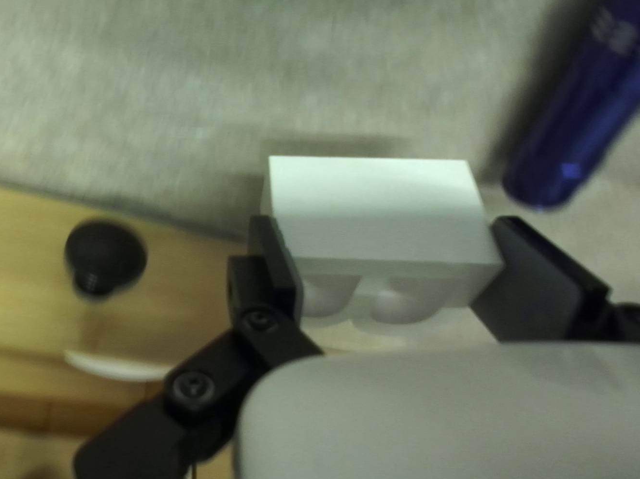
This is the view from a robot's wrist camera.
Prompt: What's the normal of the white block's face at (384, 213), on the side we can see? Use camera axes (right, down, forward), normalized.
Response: x=0.20, y=-0.56, z=-0.81

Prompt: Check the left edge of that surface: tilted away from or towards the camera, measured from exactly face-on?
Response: towards

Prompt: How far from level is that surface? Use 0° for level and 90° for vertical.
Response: 90 deg

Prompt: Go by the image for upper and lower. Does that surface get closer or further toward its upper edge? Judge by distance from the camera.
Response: further

